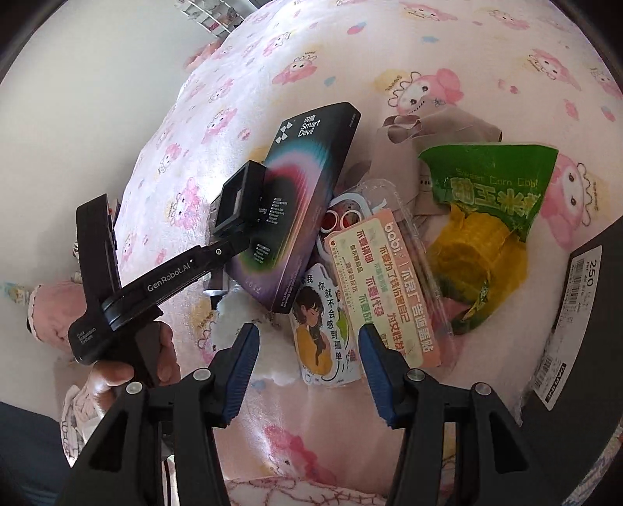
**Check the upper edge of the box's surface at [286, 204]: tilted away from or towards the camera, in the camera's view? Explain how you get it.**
Normal (right, down, forward): x=-0.66, y=-0.18, z=-0.73
Result: away

